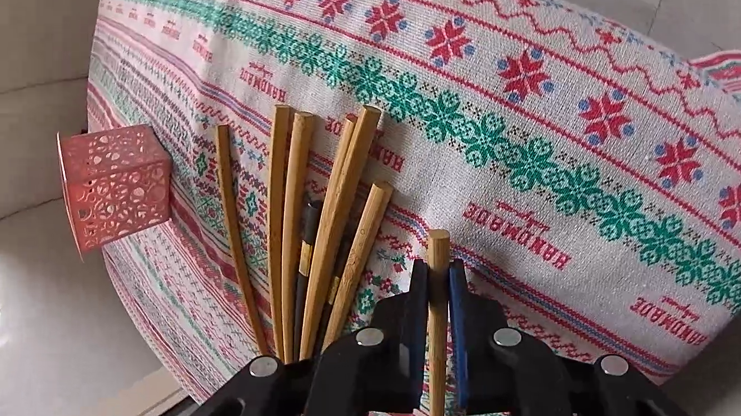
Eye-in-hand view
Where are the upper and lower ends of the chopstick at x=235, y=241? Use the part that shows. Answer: x=220, y=125 and x=265, y=354
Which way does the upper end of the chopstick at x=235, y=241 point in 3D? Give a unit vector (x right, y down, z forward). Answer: x=-0.04, y=-0.95, z=-0.31
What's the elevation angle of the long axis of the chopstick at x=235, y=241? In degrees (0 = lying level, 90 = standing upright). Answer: 0°
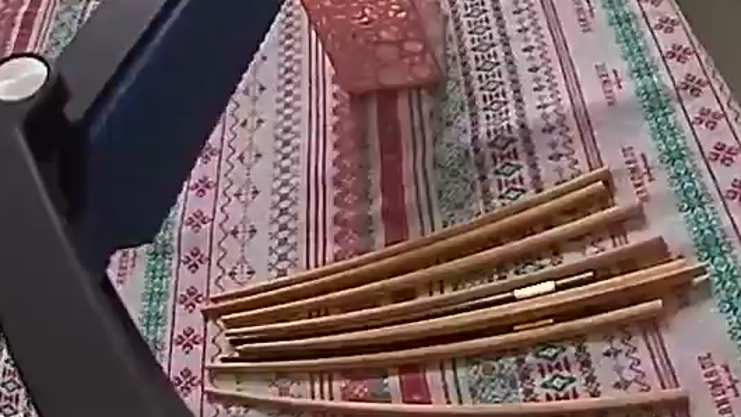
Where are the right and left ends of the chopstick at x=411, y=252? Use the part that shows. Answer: x=614, y=177 and x=203, y=306
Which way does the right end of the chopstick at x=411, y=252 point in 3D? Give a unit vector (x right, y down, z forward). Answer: x=0.93, y=-0.34, z=-0.16
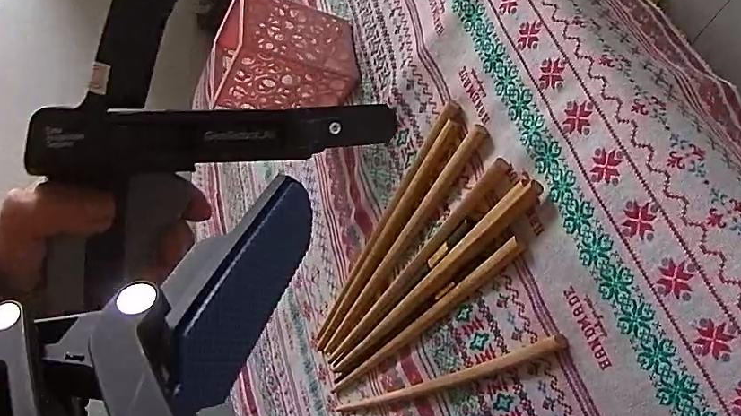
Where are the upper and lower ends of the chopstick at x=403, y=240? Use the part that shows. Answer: x=480, y=125 and x=327, y=353
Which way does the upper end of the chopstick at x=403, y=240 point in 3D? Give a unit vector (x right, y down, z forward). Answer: x=0.40, y=-0.67, z=-0.63
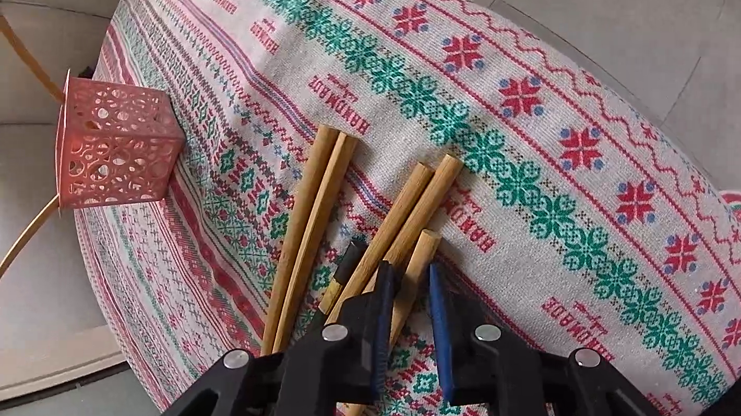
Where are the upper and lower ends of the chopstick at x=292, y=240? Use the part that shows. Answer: x=328, y=126 and x=265, y=355
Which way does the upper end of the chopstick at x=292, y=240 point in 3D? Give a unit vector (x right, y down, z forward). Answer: x=0.34, y=-0.90, z=-0.28
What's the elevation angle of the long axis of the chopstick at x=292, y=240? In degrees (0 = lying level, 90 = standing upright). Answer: 1°
